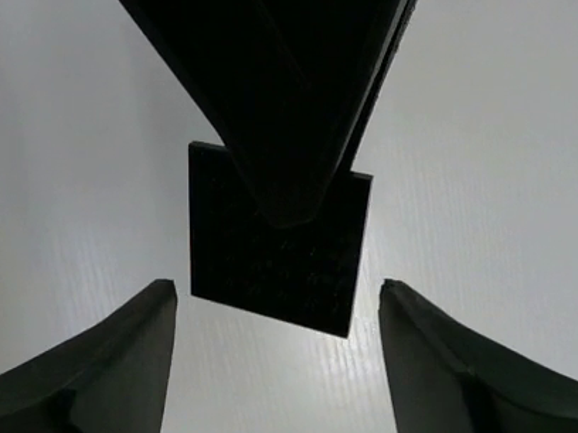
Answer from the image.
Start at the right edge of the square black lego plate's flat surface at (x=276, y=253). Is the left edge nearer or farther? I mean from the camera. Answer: Farther.
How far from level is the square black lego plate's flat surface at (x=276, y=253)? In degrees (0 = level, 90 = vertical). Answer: 19 deg.
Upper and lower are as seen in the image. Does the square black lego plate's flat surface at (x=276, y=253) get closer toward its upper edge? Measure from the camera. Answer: Yes.
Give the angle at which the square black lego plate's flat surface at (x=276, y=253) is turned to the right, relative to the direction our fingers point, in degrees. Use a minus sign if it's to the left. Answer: -18
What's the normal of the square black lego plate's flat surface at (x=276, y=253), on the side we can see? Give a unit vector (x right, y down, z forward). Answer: x=-0.26, y=0.34, z=-0.90
